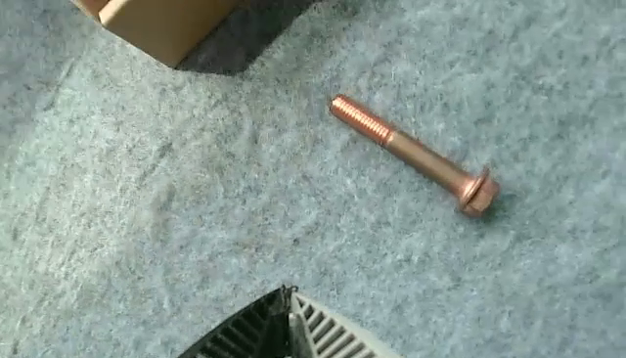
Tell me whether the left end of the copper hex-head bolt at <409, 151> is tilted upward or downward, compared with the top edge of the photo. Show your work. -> Ends: left <332, 100>; right <490, 203>
Result: Upward
